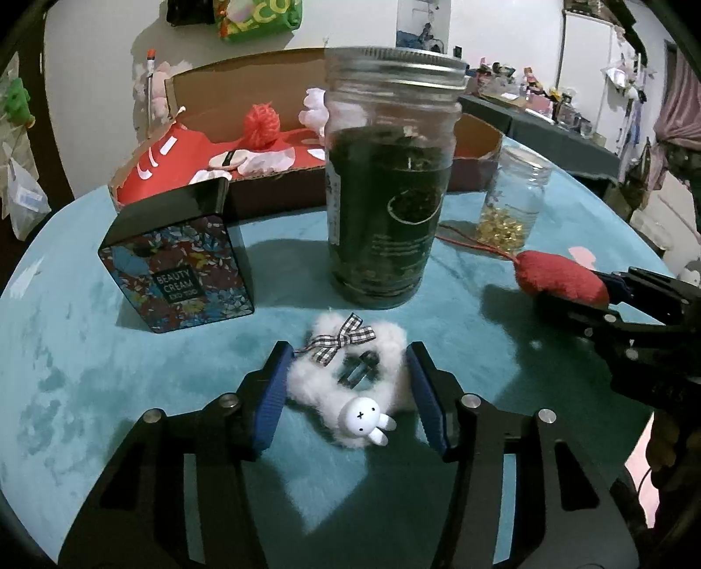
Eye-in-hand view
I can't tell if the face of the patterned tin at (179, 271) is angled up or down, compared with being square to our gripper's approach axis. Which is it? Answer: down
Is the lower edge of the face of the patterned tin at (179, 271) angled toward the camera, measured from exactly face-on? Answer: no
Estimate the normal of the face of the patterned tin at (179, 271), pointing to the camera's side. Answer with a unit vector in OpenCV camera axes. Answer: [0.31, 0.69, -0.65]
